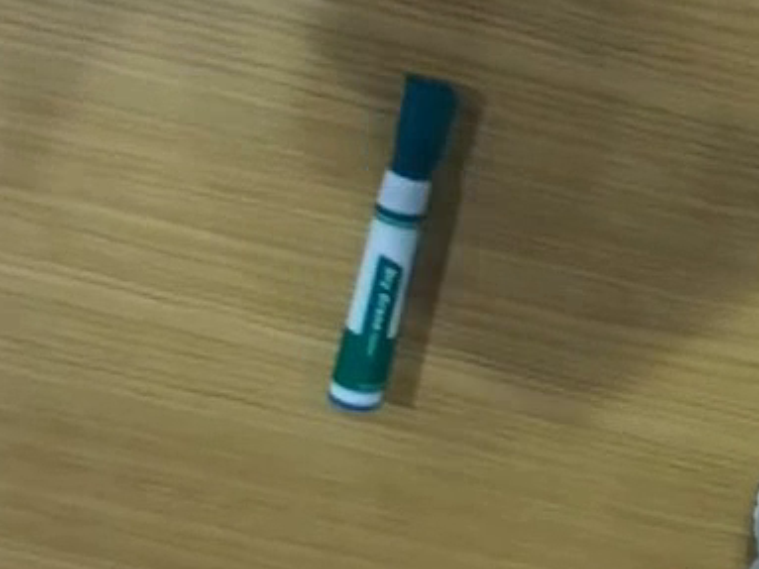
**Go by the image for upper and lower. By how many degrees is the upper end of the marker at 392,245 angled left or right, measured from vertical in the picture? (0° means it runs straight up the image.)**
right by 14°

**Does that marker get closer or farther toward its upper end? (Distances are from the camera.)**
closer

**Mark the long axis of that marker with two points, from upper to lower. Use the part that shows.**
434,78 and 350,410

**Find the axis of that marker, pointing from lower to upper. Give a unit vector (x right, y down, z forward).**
[0.23, -0.90, -0.38]

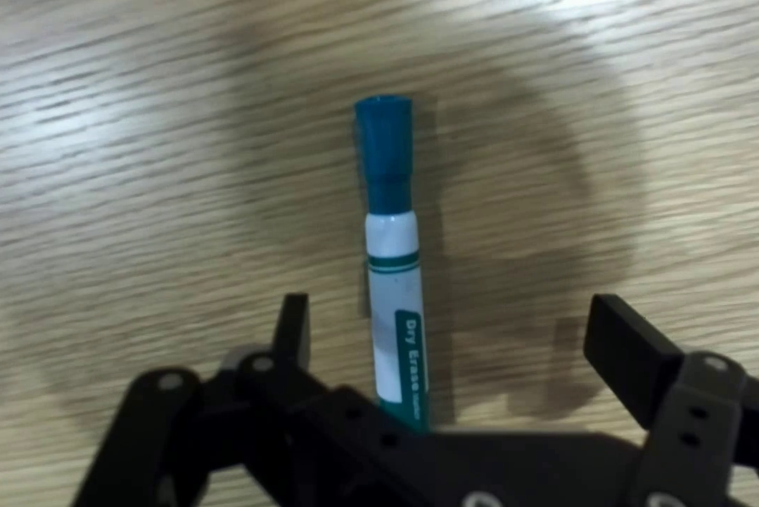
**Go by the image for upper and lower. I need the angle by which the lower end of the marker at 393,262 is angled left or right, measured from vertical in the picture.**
right by 4°

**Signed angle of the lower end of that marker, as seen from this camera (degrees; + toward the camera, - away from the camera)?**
-19

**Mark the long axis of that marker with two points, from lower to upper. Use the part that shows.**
405,431 and 382,95

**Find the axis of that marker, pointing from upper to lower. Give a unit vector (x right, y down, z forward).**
[0.07, 0.96, 0.27]

